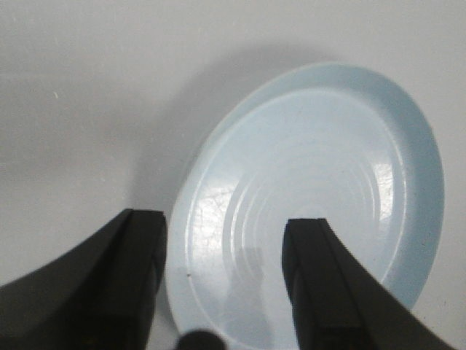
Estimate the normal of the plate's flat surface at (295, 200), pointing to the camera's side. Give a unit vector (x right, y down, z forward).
[0.42, 0.20, -0.88]
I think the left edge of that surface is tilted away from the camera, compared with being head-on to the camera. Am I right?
no
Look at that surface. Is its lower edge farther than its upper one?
yes
